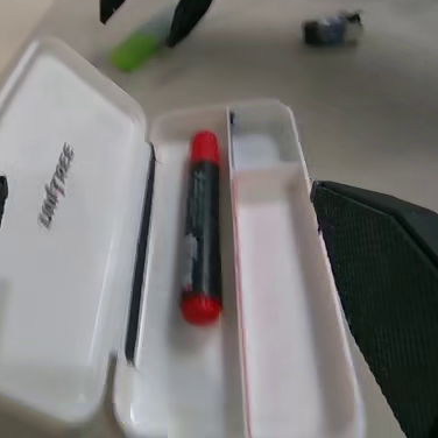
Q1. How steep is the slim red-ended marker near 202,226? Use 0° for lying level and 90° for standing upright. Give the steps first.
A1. Ends: upper 203,131; lower 201,325
Axis, lower to upper (right, down, forward): [-0.01, -0.73, 0.68]
Up: [-0.15, -0.67, -0.73]
Result: 0 degrees

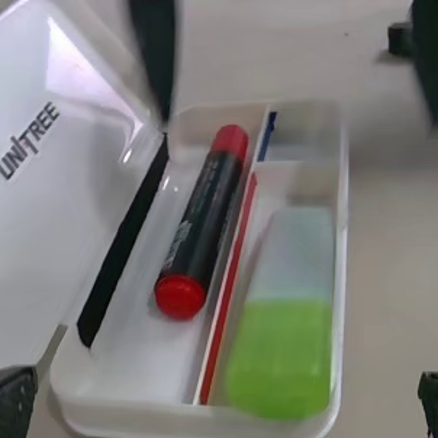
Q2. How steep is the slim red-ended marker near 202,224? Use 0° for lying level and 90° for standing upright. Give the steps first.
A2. Ends: upper 235,125; lower 170,317
Axis, lower to upper (right, down, forward): [0.17, -0.55, 0.82]
Up: [-0.12, -0.82, -0.56]
Result: 2 degrees

